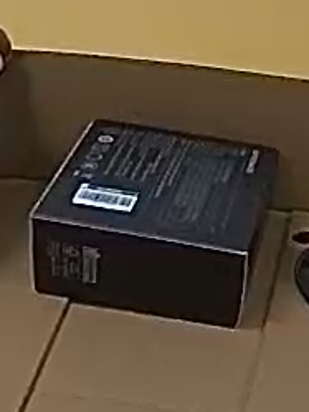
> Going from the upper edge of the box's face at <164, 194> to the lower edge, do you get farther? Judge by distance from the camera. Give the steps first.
Normal (right, down, forward): [0.04, -0.84, -0.55]
Result: Nope
